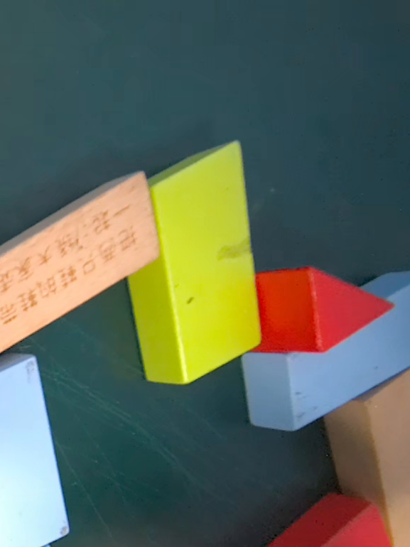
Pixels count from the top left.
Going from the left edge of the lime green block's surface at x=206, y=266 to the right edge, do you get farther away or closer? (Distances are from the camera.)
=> farther away
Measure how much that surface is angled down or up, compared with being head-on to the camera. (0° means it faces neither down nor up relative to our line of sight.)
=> down by 1 degree
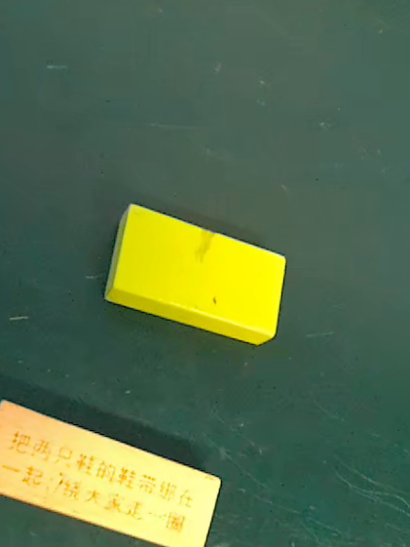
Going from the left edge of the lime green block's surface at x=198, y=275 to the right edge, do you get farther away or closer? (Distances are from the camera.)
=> farther away
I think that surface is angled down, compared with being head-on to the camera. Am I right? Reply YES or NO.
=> NO
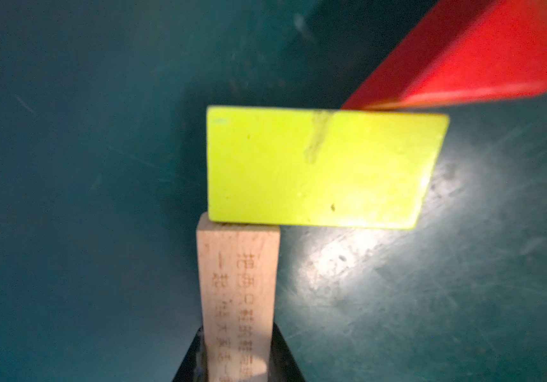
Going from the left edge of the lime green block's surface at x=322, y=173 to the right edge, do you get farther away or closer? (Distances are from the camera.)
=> farther away
